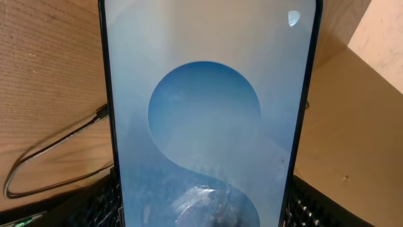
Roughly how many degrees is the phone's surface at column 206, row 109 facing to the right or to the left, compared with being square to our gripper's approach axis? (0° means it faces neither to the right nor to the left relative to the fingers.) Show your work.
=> Normal (right, down, forward): (0.01, 0.31, -0.95)
Fingers: (0.01, -0.44, 0.90)
Result: 1° right
